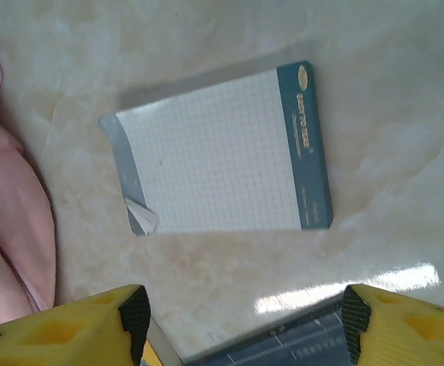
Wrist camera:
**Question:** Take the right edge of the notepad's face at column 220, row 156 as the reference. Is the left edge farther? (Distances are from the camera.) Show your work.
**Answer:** Normal (right, down, forward): [-0.44, 0.29, -0.85]
Result: Yep.

